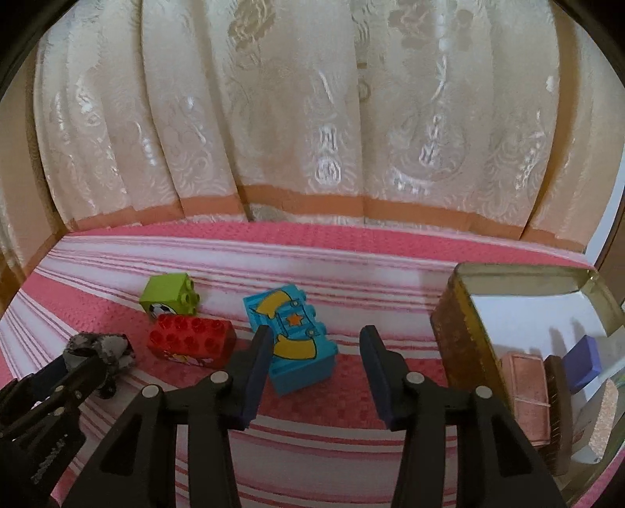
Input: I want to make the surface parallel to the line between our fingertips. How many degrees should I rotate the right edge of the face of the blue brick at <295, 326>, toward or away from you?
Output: turn it 1 degree toward me
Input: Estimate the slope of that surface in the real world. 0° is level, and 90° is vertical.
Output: 2 degrees
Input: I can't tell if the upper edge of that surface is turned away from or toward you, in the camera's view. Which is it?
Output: away
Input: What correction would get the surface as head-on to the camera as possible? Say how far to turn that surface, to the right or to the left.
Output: turn it 3 degrees right
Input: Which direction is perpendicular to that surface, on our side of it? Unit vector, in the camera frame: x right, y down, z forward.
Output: [0.01, -0.77, -0.63]
